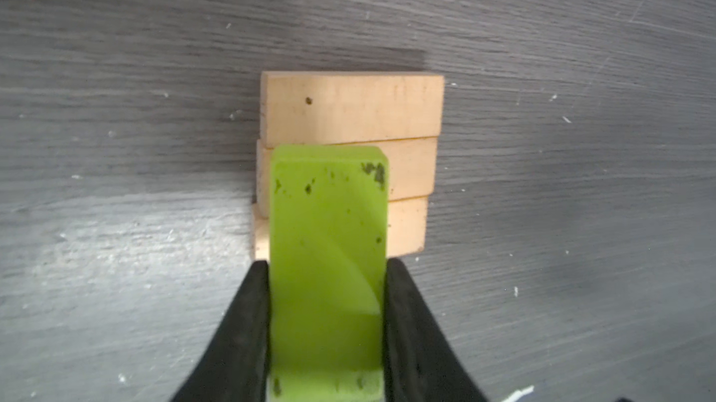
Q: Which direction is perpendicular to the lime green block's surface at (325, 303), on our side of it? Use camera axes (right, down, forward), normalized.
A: (0.19, 0.21, -0.96)
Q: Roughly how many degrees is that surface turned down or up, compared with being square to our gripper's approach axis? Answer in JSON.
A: {"direction": "up", "degrees": 32}
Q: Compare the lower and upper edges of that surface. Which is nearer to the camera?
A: Upper.
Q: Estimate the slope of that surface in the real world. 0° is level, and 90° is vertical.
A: 20 degrees.
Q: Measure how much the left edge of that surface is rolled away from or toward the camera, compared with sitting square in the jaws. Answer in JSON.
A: {"direction": "toward", "degrees": 5}
